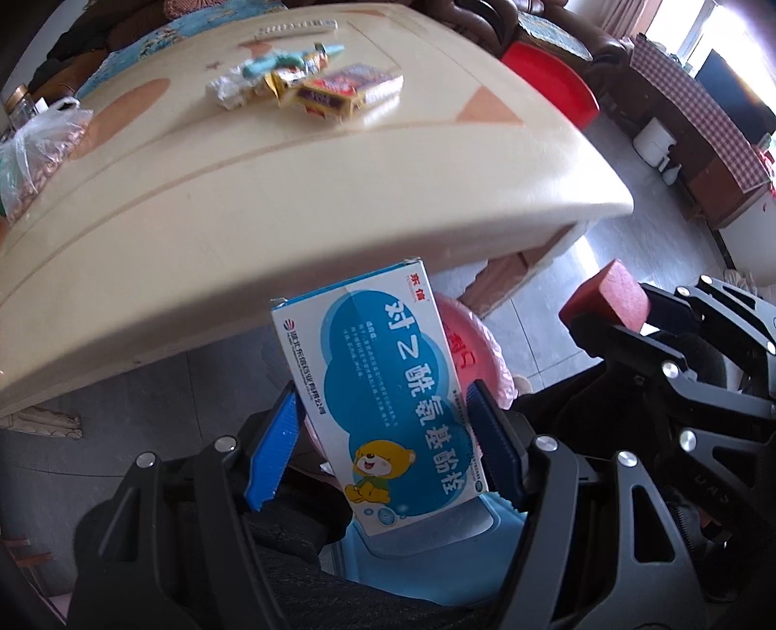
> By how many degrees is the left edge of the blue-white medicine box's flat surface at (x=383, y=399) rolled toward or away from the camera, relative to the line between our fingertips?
Toward by 6 degrees.
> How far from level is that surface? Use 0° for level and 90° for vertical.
19 degrees.
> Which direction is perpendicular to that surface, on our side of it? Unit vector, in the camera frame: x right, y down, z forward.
(0.12, -0.01, -0.99)
